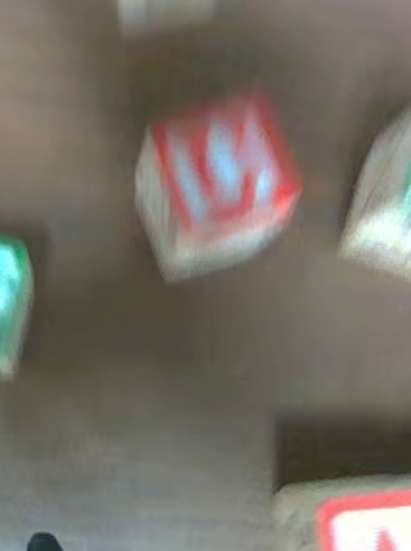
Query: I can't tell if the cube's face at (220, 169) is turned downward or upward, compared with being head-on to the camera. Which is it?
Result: Up.
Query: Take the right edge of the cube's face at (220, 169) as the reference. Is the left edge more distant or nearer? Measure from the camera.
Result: Nearer.
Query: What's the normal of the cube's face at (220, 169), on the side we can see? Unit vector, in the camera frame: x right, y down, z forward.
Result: [0.21, -0.24, -0.95]
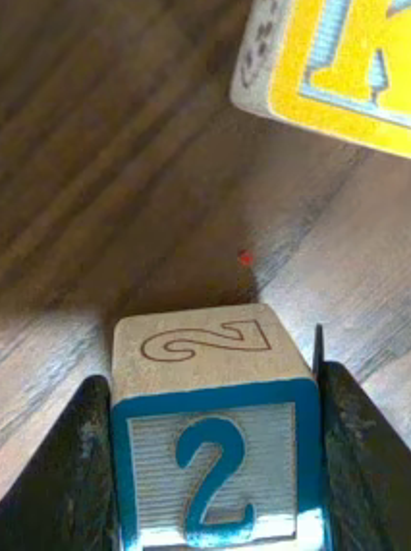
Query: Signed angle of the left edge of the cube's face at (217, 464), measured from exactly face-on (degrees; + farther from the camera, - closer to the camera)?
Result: -5
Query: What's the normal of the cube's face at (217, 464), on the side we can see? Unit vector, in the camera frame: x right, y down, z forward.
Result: [0.07, 0.19, -0.98]
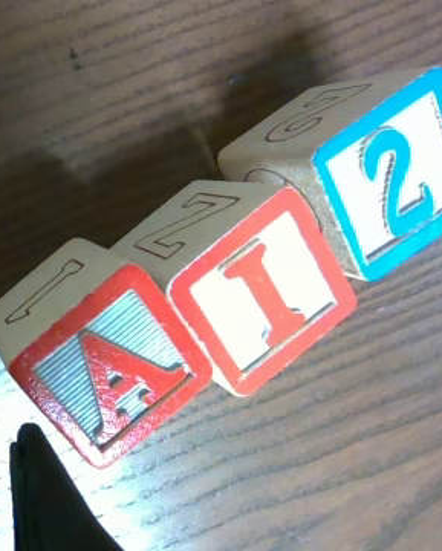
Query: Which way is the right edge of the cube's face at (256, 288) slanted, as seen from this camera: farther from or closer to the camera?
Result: Farther.
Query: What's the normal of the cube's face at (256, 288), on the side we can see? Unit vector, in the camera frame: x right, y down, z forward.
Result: [0.53, 0.21, -0.82]
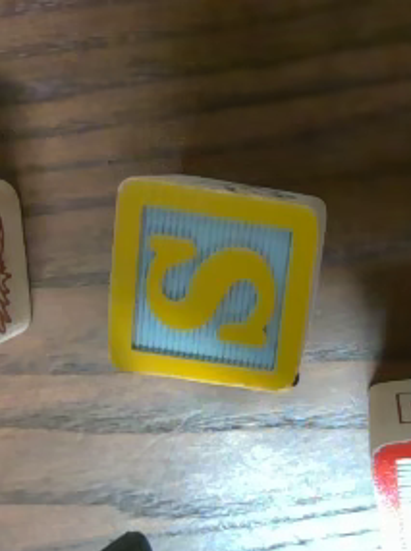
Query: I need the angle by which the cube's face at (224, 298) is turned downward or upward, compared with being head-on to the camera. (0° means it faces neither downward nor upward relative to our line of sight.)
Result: 11° down.
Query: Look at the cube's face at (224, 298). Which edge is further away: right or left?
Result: Left.
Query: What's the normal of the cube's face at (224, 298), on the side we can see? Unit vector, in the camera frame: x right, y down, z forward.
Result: [-0.22, 0.14, -0.97]
